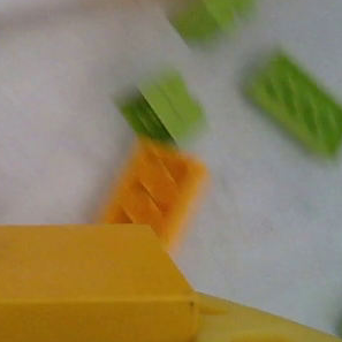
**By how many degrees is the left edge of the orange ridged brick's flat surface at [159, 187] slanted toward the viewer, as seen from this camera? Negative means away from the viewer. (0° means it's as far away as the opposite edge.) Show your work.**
Normal (right, down, forward): x=-0.16, y=-0.31, z=-0.94
Result: -11

